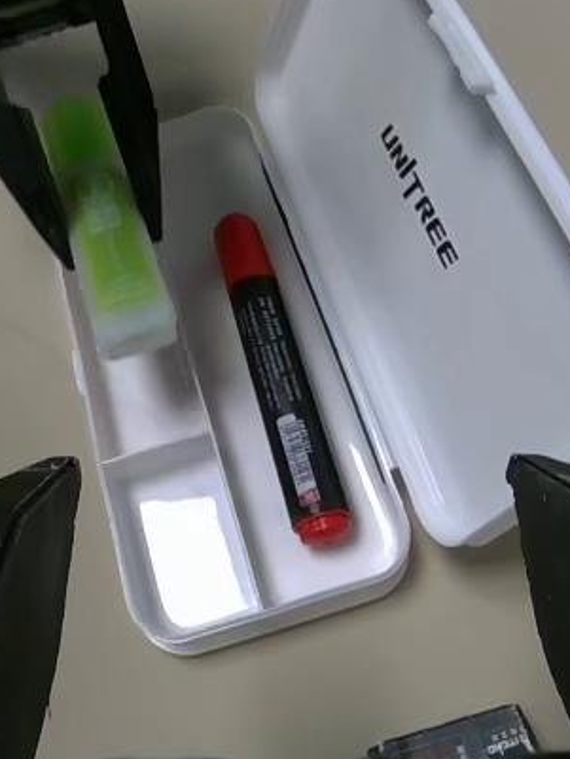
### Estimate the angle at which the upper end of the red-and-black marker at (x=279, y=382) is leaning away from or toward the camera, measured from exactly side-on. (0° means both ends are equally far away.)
29° away

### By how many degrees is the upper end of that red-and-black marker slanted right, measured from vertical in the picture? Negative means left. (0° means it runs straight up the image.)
-16

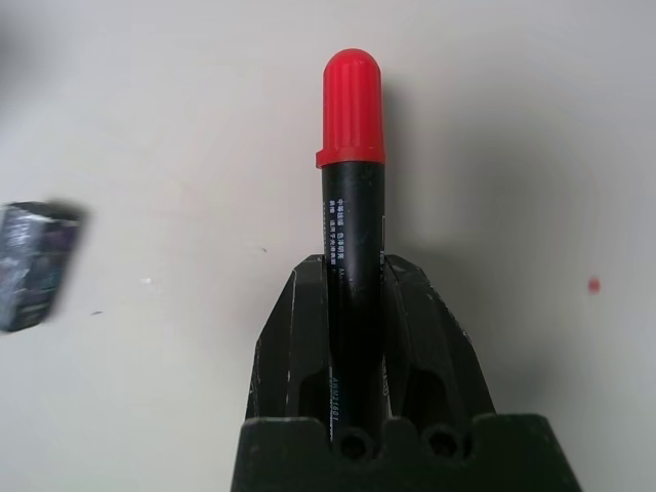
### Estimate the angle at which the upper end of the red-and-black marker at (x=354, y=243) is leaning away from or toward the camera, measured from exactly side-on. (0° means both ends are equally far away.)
2° toward

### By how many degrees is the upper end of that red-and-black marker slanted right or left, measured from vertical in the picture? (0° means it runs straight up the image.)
2° left

